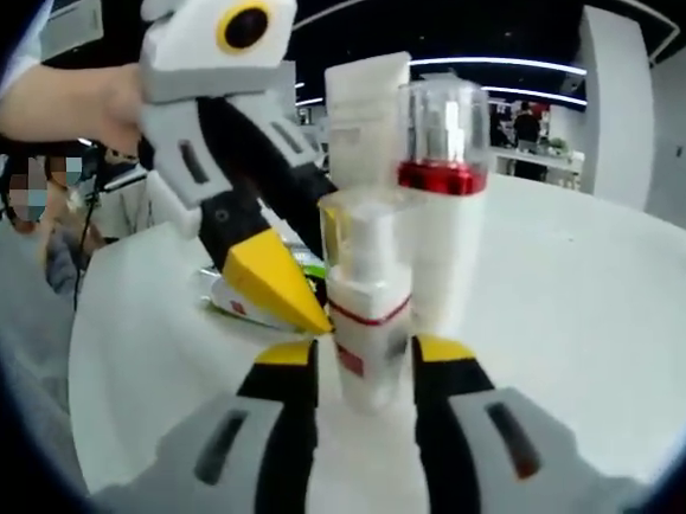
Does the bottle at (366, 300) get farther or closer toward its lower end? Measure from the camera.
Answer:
farther
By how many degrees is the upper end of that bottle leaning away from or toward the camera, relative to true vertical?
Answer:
5 degrees away from the camera
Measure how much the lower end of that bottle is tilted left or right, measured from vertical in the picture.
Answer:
3 degrees right
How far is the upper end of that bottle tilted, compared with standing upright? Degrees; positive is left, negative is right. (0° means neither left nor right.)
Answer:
1
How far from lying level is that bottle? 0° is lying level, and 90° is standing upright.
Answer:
84 degrees
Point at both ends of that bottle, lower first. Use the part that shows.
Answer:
(373, 412) and (360, 187)
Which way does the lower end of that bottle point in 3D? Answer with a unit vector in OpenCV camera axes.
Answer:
[0.08, 0.92, 0.39]
